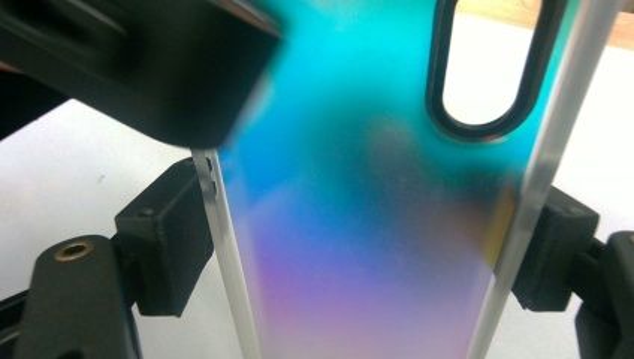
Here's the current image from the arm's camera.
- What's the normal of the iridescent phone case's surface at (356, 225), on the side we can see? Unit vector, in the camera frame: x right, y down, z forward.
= (-0.07, 0.47, -0.88)
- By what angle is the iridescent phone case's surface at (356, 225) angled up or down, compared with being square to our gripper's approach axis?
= 11 degrees down
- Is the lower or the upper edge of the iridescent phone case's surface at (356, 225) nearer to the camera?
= upper
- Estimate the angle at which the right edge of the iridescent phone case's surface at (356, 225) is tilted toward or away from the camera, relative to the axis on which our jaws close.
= 4 degrees toward
